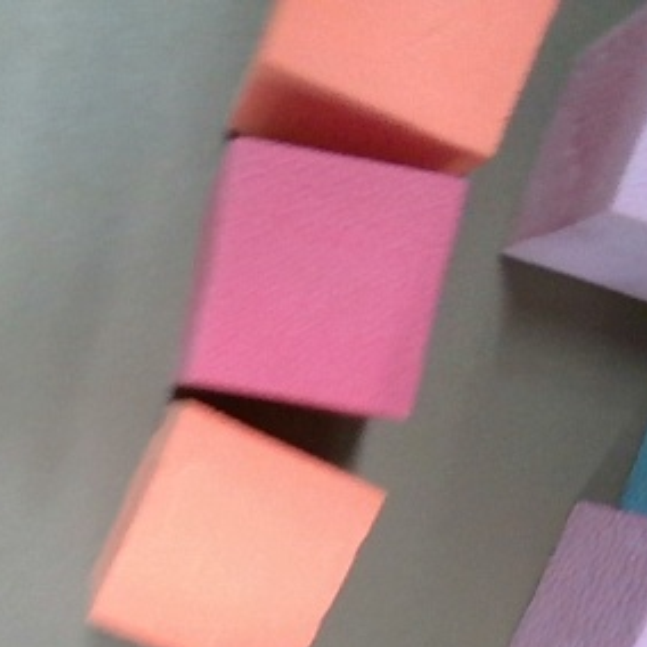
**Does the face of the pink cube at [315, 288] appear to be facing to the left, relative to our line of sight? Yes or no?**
No.

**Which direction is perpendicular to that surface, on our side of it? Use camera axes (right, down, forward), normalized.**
[0.26, -0.06, -0.96]

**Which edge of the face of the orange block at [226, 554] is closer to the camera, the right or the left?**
Left.

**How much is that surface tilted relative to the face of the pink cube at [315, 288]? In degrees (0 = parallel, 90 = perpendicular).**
1 degree.

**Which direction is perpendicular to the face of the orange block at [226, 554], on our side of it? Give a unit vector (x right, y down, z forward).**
[0.25, -0.05, -0.97]

